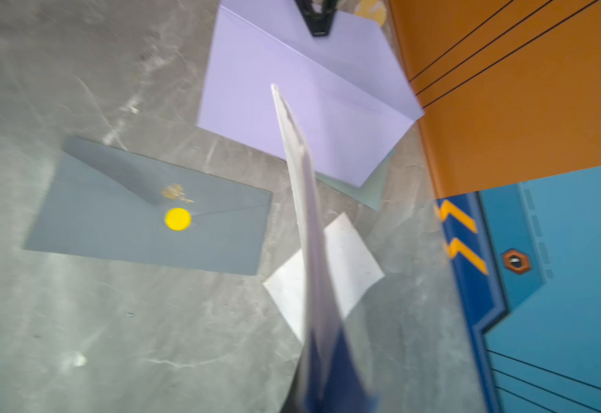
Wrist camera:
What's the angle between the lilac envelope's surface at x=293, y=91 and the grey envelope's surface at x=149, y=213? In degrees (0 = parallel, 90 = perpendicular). 70°
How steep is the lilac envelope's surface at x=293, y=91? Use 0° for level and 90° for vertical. 70°
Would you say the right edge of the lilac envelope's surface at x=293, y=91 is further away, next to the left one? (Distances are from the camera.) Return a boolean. false
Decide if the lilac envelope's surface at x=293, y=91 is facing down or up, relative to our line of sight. down
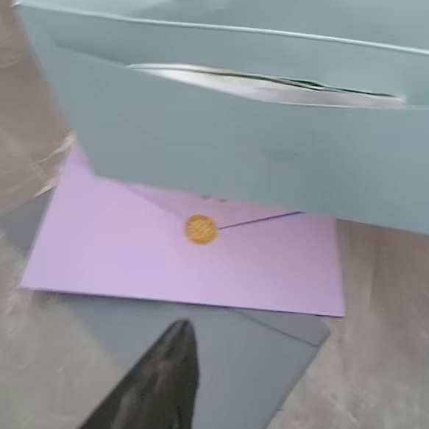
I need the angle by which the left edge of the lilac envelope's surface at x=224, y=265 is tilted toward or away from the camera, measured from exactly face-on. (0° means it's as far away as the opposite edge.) 17° toward
